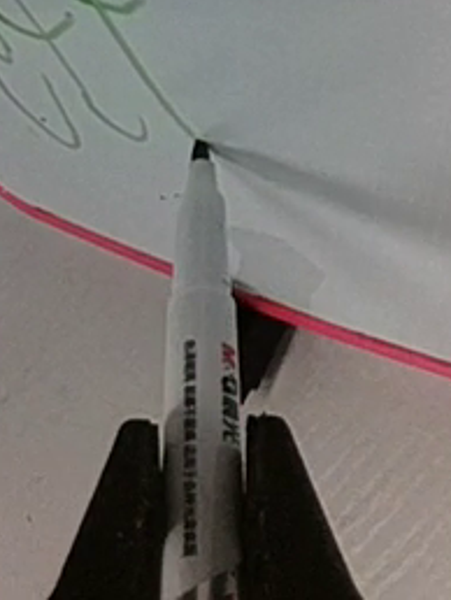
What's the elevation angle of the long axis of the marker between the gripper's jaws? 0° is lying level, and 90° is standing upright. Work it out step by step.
Ends: upper x=203, y=143; lower x=199, y=599
Axis, lower to upper (right, down, forward): x=-0.02, y=-0.70, z=0.71
Up: x=-0.53, y=-0.25, z=-0.81
Result: 23°

